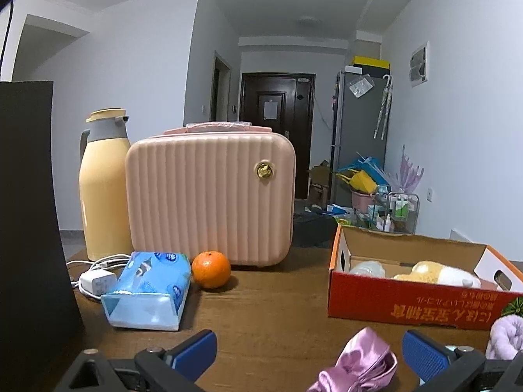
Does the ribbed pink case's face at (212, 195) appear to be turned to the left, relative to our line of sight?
yes
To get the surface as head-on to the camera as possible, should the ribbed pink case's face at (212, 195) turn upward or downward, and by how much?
turn it 11 degrees upward
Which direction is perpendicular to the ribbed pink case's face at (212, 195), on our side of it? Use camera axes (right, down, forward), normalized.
[-0.08, 0.18, -0.98]
